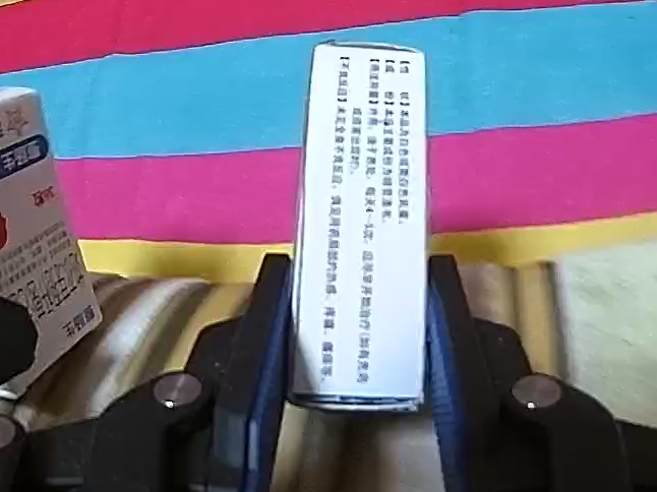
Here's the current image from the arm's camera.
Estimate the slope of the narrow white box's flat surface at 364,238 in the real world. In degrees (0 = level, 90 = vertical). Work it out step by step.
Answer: Normal (right, down, forward): [-0.01, -0.27, -0.96]
Up: [-0.25, -0.42, -0.87]
Result: 17°
